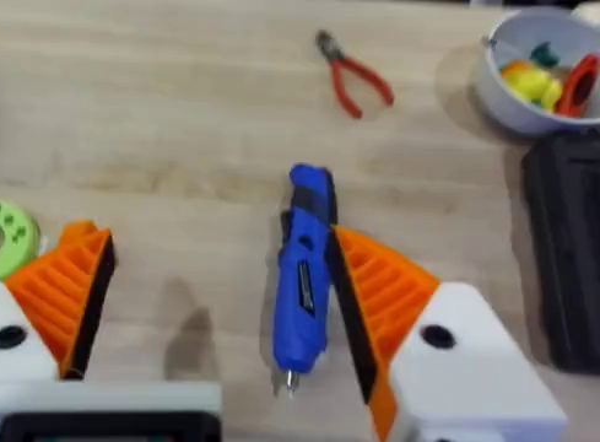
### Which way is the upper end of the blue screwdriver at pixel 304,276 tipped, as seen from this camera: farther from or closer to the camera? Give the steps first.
Ends: upper 312,164; lower 295,395
Axis, lower to upper (right, down, forward): [0.08, -0.90, 0.43]
Result: Farther.

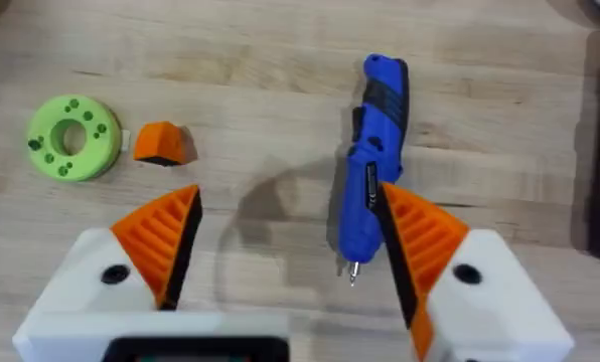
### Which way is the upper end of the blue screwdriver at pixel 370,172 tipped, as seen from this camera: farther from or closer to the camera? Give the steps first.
Ends: upper 392,55; lower 349,284
Axis, lower to upper (right, down, forward): [0.20, -0.98, 0.09]
Result: Farther.

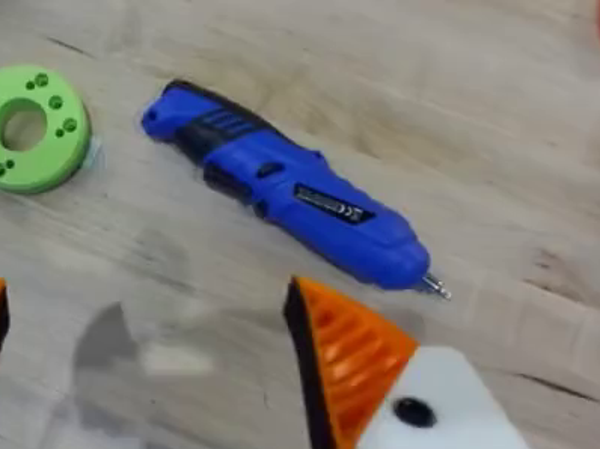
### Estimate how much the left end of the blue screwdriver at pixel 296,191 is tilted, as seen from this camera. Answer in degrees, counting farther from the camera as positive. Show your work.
Ends: left 156,95; right 450,297
Axis, right to left (right, down, forward): [-0.81, -0.59, -0.04]
Result: 0

